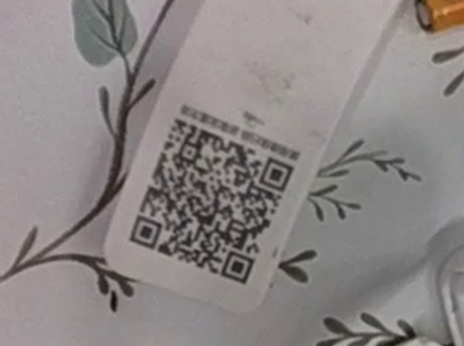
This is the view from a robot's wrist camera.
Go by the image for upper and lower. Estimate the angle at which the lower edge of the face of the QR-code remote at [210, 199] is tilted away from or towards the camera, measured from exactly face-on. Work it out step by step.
Normal (right, down, forward): (-0.03, 0.06, -1.00)
Result: 6 deg away
